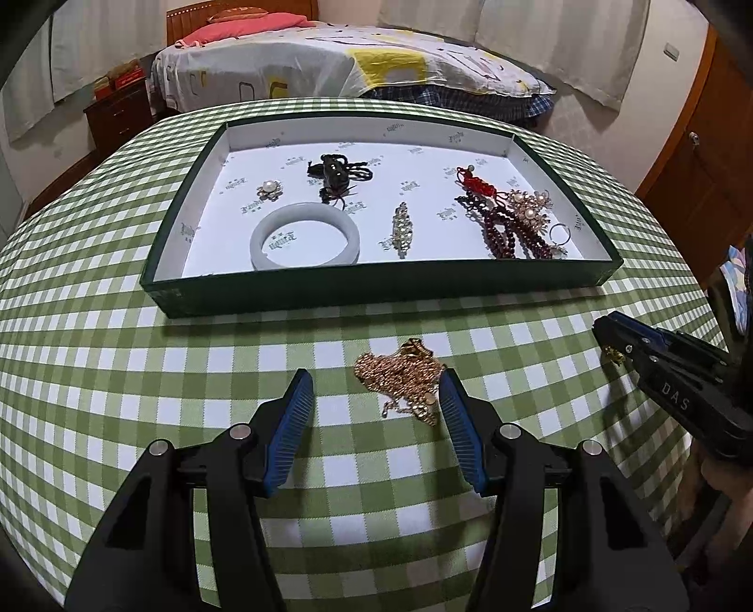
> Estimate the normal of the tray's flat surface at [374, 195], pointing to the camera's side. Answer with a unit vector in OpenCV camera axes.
x=0.12, y=-0.54, z=-0.83
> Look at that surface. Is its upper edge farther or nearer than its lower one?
Farther
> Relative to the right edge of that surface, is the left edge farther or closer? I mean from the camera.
Closer
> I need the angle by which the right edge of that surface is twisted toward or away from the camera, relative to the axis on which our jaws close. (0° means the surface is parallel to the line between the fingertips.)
Away by 6 degrees
